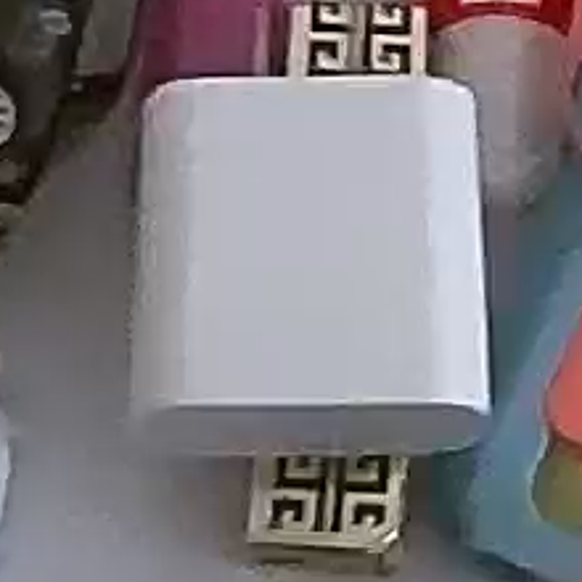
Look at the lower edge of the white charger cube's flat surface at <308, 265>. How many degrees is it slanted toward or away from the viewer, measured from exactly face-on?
Toward by 18 degrees.
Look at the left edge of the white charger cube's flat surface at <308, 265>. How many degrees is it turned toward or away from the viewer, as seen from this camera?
Toward by 1 degree.
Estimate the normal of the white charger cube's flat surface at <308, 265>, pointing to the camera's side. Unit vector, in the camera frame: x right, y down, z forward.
(0.01, -0.29, -0.96)
